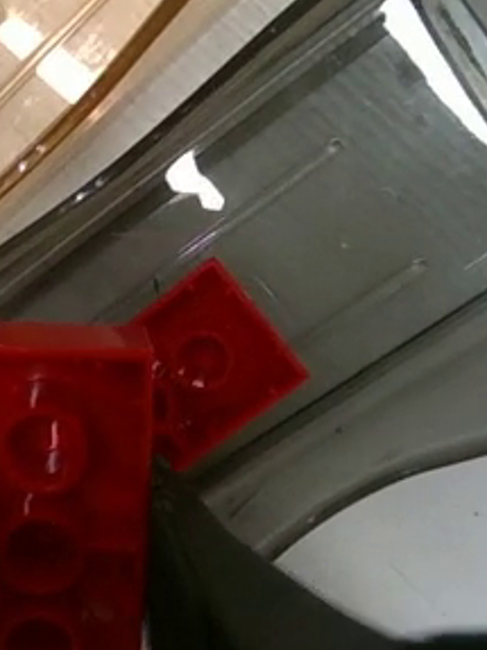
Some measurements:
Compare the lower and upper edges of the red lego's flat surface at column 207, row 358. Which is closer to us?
The upper edge
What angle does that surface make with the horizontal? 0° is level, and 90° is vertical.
4 degrees
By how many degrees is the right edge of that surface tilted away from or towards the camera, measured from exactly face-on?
Towards the camera by 2 degrees
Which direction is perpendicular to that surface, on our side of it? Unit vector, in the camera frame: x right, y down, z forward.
[0.00, 0.12, -0.99]
